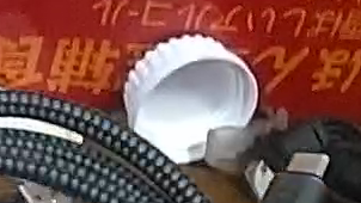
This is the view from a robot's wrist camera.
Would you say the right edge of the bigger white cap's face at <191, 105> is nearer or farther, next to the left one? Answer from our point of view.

Farther.

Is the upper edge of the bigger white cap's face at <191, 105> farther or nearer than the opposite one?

Nearer.

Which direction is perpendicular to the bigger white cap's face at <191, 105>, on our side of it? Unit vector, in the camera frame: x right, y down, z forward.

[0.40, 0.40, -0.82]

